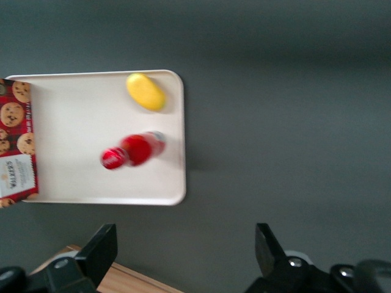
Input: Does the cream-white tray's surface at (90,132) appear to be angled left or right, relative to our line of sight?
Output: left
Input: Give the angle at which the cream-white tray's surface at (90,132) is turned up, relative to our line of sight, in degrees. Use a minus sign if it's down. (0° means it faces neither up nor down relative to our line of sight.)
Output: -4
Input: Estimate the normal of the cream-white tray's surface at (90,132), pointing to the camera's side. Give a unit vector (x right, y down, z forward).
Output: x=-0.10, y=0.11, z=-0.99
